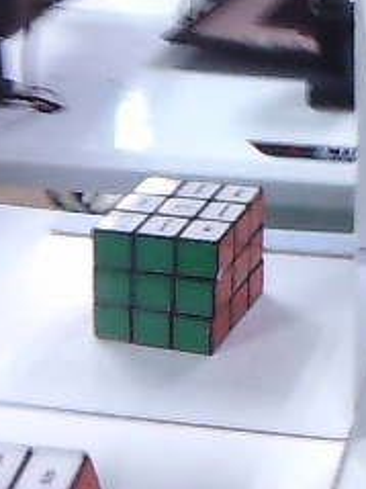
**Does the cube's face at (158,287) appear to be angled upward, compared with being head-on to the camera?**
No

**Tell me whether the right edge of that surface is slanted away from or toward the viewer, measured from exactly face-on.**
Toward

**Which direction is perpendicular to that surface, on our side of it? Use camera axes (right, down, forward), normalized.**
(-0.43, 0.46, -0.78)

